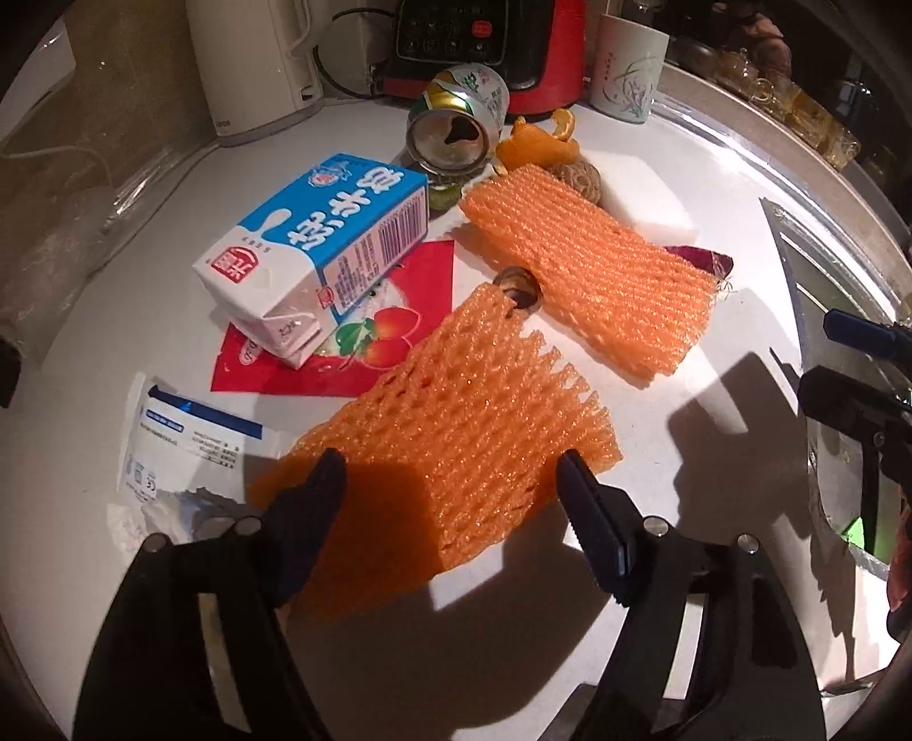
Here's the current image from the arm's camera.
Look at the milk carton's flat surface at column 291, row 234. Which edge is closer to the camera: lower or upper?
Lower
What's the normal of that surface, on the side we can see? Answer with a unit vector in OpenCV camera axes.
(0.06, -0.45, -0.89)
